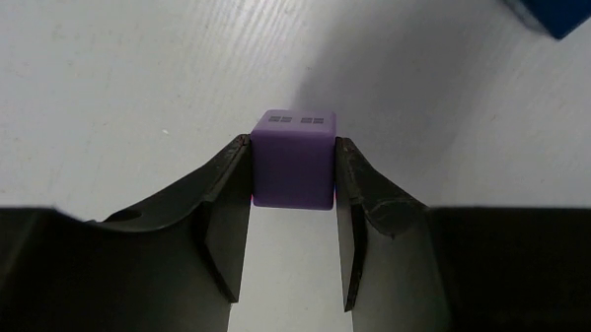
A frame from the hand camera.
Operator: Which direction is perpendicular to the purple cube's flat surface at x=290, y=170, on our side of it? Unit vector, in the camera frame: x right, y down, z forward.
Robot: (-0.15, 0.44, -0.89)
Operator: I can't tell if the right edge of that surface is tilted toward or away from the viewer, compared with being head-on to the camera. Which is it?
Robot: Toward
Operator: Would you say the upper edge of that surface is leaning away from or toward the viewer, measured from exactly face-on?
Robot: Toward
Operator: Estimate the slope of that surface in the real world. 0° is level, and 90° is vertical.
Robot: 3 degrees
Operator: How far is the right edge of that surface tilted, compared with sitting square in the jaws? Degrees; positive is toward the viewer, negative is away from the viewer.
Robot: 6
